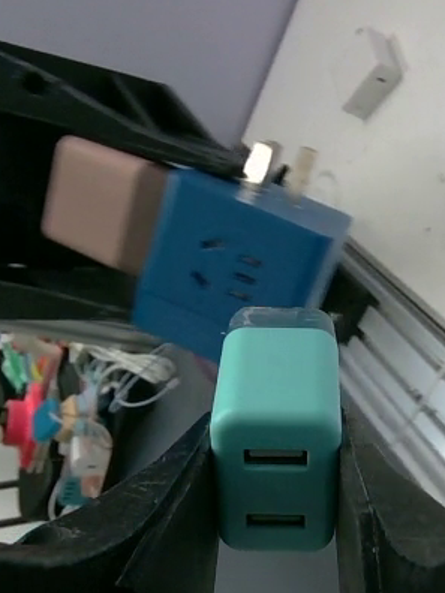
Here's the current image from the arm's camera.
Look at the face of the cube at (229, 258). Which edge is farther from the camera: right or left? the left edge
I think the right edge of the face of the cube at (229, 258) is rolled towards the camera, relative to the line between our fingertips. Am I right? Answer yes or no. yes
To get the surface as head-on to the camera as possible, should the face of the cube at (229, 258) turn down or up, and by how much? turn it 14° up
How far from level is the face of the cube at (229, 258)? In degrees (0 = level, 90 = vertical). 54°
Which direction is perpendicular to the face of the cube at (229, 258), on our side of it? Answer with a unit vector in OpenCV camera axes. [-0.29, 0.29, -0.91]
